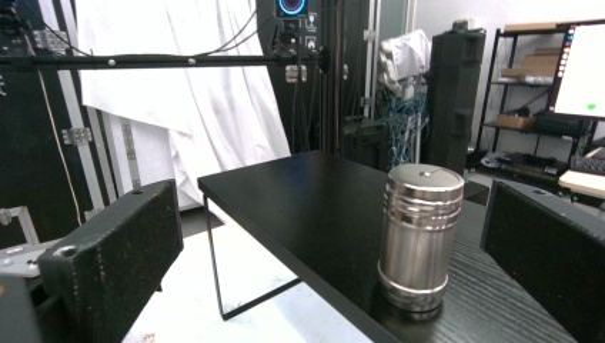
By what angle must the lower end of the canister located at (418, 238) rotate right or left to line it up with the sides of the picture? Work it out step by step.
Ends: lower (409, 318); upper (426, 164)
Result: turn it right by 6 degrees
